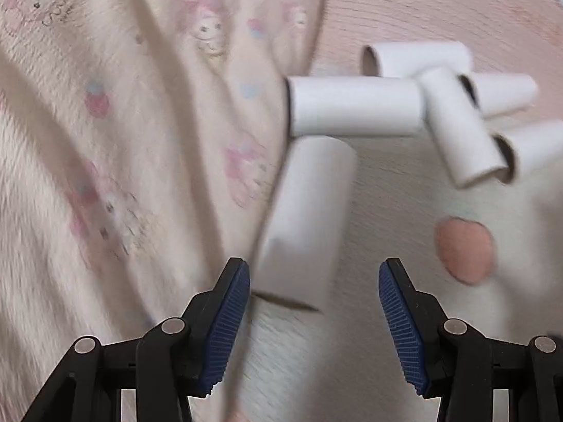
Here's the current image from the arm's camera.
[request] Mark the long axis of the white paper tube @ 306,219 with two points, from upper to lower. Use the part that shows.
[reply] 324,135 and 288,303
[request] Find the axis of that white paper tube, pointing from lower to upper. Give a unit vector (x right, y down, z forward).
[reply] x=0.23, y=-0.90, z=0.36
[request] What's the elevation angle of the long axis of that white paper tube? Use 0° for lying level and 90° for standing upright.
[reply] 2 degrees.
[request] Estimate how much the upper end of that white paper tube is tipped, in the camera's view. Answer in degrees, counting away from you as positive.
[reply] 22
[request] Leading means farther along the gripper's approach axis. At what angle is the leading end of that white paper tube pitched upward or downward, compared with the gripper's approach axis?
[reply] Upward by 47 degrees.
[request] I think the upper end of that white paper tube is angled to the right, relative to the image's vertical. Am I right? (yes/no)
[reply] Yes.
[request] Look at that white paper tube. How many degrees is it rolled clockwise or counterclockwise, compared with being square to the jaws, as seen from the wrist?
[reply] Clockwise by 14 degrees.
